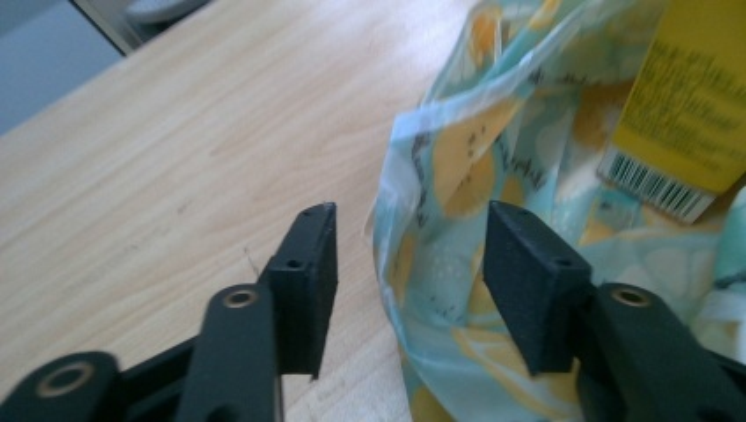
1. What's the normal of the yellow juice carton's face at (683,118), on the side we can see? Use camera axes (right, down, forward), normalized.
x=-0.76, y=0.63, z=-0.17
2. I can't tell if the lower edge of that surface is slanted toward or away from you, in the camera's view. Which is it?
Away
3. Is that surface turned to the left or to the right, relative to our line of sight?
Left
